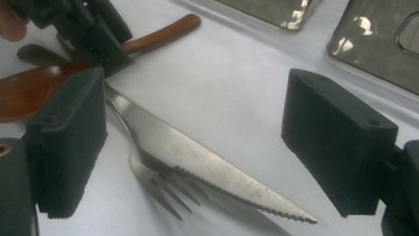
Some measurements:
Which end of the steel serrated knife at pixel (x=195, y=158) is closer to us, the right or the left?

Right.

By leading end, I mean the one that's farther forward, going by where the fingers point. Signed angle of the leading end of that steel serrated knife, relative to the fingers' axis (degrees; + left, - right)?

54

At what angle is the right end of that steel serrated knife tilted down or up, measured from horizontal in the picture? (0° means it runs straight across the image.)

33 deg down.

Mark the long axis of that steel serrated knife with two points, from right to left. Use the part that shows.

(x=311, y=232) and (x=97, y=96)

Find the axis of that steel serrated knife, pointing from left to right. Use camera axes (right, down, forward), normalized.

x=0.84, y=0.46, z=-0.29

